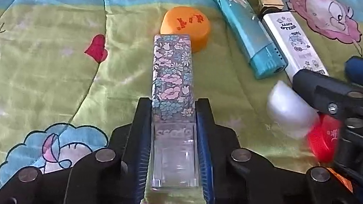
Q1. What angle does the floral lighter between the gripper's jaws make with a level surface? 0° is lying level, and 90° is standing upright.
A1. 2°

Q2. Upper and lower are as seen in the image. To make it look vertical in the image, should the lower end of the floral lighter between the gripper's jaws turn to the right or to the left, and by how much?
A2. 0°

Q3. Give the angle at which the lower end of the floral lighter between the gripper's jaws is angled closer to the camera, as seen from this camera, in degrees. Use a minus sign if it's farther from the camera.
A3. 22

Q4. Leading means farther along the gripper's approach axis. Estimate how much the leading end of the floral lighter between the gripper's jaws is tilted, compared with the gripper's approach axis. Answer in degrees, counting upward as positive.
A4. 38

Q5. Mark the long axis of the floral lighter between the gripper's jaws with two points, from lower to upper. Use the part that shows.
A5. [174, 189] and [173, 34]

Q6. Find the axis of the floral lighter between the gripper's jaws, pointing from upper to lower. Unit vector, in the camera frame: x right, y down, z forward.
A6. x=0.02, y=0.92, z=-0.39

